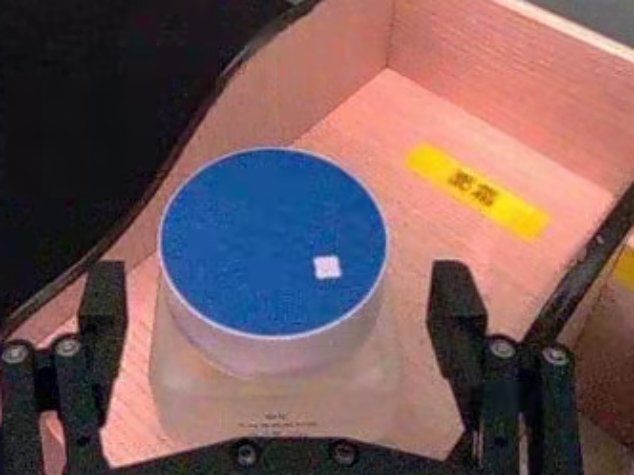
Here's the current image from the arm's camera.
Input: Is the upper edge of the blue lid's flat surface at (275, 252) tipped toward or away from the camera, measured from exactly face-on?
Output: away
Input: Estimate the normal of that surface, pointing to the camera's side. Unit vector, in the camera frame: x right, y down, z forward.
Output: x=0.01, y=-0.63, z=-0.78
